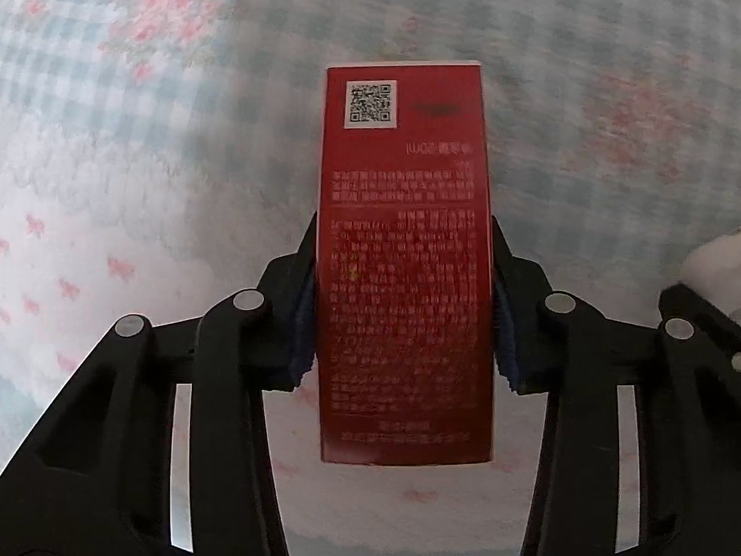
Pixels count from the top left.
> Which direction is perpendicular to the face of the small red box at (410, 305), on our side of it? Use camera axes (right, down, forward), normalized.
x=-0.11, y=0.07, z=-0.99
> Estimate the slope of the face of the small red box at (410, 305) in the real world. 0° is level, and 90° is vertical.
12°
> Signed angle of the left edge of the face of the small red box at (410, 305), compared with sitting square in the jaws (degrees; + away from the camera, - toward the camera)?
2
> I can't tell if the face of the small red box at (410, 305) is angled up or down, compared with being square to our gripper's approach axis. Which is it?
Up
